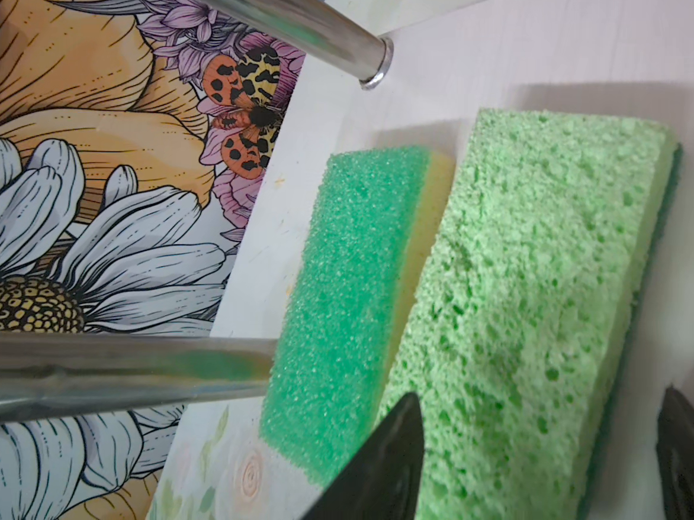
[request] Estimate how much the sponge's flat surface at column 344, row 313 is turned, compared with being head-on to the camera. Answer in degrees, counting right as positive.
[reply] -58
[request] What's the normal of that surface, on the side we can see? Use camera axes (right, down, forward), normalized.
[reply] x=-0.84, y=-0.17, z=-0.51
